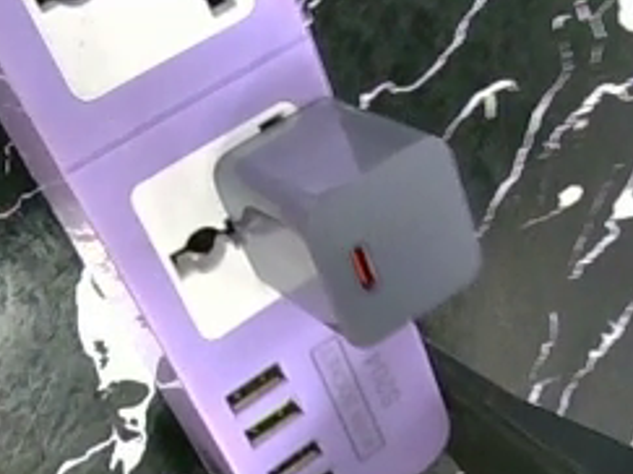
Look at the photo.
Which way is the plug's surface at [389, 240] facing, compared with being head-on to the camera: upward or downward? Down
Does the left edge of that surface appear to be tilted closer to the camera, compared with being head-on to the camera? Yes
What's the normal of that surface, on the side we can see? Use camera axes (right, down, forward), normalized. [0.42, 0.29, -0.86]
